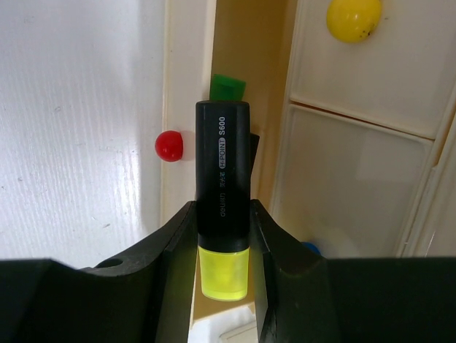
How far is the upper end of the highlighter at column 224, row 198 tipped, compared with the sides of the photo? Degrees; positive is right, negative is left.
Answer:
-1
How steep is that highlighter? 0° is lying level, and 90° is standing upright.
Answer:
12°
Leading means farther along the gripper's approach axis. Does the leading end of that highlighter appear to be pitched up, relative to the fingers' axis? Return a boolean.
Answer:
True
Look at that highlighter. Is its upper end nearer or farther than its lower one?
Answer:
Nearer
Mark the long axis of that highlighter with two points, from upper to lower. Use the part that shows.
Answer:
column 223, row 101 and column 225, row 300
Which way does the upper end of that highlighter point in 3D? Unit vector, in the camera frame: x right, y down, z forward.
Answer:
[-0.01, -0.98, -0.18]
